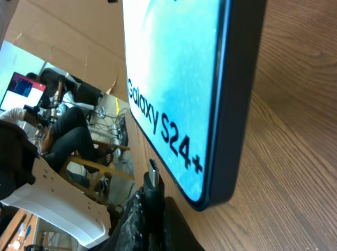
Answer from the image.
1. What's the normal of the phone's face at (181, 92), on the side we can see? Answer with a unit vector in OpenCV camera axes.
x=-0.92, y=0.14, z=-0.36
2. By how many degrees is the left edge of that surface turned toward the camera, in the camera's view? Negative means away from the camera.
-65
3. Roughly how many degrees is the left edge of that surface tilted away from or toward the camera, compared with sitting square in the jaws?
Away from the camera by 69°
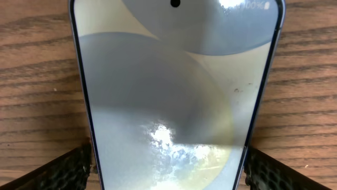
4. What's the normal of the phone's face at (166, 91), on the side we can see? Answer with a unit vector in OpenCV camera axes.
x=-0.01, y=0.41, z=-0.91
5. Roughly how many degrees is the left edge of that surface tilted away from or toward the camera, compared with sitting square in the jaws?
0°
